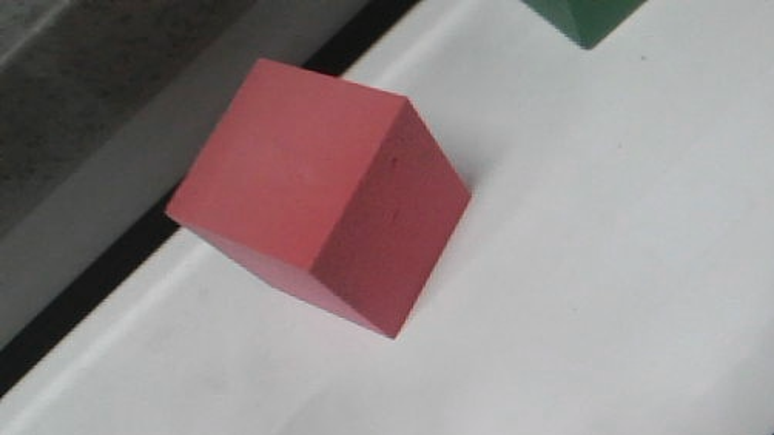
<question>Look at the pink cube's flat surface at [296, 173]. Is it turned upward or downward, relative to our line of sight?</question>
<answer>Up</answer>
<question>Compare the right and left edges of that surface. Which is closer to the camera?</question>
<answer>Right</answer>
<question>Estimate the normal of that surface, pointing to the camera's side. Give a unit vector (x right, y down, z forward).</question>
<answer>(-0.42, -0.44, -0.79)</answer>
